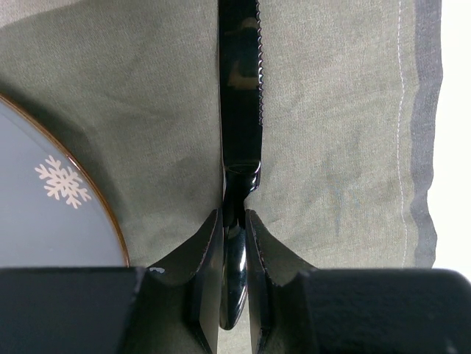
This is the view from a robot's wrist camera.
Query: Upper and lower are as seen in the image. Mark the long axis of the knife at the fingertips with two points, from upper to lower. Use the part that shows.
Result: (245, 0) and (232, 329)
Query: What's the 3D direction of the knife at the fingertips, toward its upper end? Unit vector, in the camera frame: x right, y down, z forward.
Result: x=0.03, y=-0.96, z=-0.28
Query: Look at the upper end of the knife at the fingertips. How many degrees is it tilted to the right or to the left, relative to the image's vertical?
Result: Right by 2 degrees.
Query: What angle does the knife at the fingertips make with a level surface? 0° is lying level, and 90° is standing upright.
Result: 4 degrees.
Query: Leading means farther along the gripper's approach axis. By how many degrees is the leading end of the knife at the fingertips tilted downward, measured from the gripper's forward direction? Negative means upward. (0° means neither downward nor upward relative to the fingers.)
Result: -56
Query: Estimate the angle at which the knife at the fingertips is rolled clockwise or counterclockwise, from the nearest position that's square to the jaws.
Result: CW by 3 degrees.
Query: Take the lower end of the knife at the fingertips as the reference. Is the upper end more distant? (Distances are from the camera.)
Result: No.
